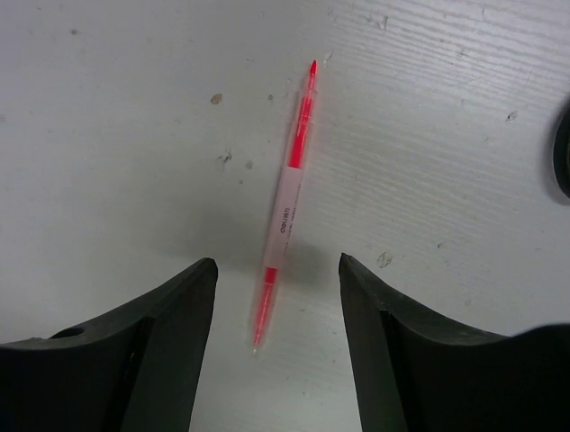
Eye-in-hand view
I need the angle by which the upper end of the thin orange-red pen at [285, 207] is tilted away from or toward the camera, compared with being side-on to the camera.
16 degrees toward the camera.
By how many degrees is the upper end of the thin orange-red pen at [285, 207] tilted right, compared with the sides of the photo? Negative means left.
12
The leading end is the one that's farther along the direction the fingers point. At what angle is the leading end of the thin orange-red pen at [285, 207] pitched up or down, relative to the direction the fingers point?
56 degrees up.
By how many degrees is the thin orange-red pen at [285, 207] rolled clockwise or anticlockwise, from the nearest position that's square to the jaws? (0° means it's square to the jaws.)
15 degrees clockwise.
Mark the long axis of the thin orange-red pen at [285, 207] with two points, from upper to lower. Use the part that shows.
[316, 60] and [254, 351]
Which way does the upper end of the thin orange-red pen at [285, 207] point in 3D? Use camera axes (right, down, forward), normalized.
[0.20, -0.94, -0.26]
